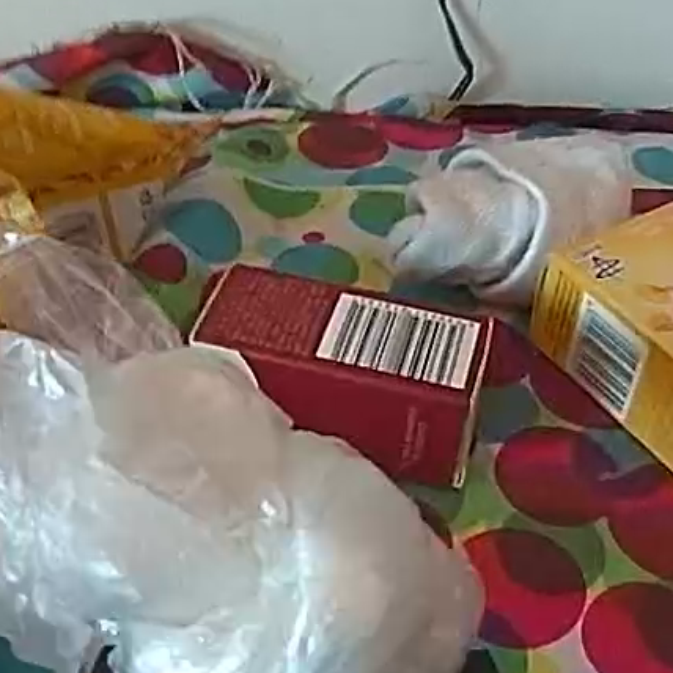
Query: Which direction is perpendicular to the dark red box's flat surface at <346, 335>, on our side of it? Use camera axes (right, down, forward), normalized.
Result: [0.04, -0.74, -0.67]
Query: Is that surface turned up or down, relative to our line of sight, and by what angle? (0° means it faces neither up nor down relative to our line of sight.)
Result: 48° up.
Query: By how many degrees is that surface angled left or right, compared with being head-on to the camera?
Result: 4° right.
